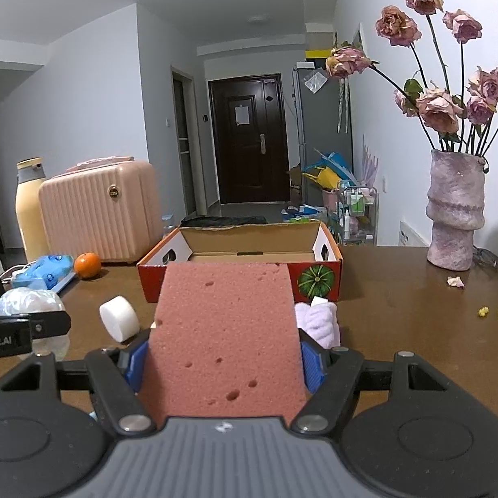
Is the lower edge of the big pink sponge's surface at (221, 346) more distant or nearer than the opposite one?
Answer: Nearer
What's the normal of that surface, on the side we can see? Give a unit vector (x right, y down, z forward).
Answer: (0.02, -0.78, -0.63)
